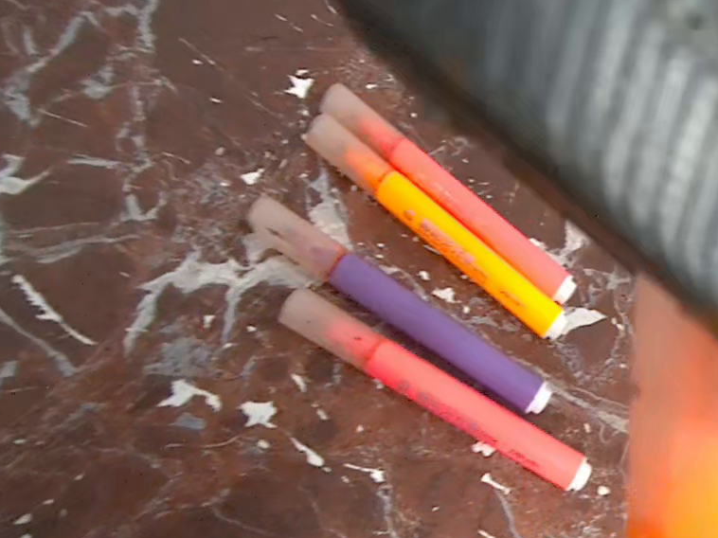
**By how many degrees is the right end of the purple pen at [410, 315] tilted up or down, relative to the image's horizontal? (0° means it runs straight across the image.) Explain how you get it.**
Ends: right [545, 404]; left [250, 208]
Result: 34° down

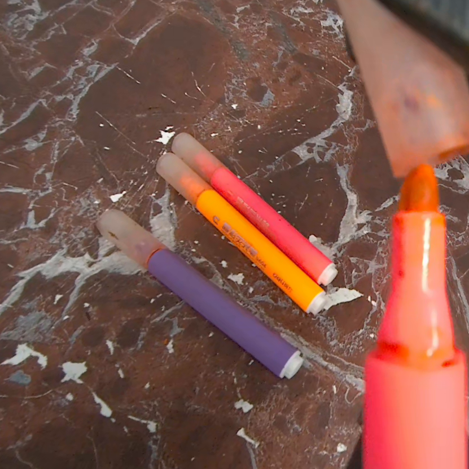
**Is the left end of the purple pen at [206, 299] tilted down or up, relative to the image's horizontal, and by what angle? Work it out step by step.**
Ends: left [100, 215]; right [297, 371]
Result: 38° up

